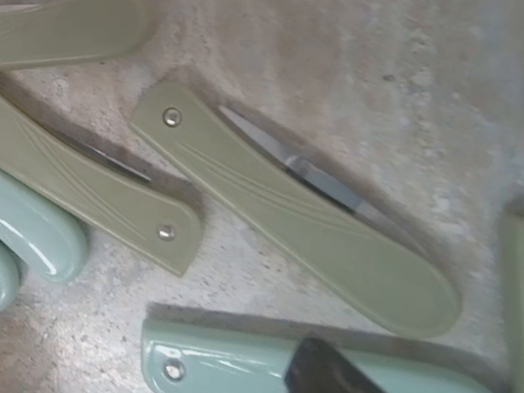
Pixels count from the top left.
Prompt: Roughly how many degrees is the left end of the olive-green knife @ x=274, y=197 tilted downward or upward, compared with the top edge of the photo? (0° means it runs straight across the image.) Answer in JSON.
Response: {"direction": "up", "degrees": 39}

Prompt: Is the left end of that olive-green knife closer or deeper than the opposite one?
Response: closer

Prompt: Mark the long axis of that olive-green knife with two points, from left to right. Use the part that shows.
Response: x=144, y=94 and x=446, y=334

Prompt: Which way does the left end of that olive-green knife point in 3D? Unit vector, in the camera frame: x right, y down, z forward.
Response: (-0.79, -0.60, -0.15)

